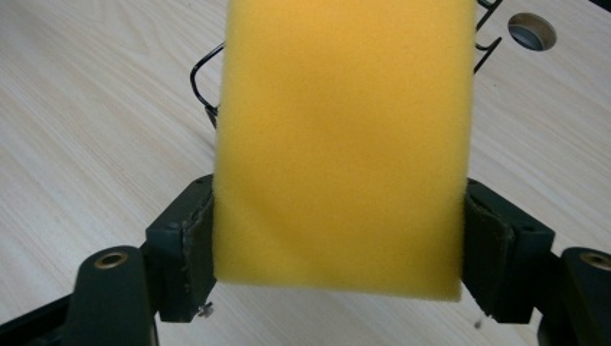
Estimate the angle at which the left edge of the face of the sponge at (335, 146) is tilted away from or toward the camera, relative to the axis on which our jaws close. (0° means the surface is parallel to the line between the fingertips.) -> 3° away from the camera
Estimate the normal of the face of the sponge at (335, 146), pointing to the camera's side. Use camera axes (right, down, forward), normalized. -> (-0.05, 0.01, -1.00)
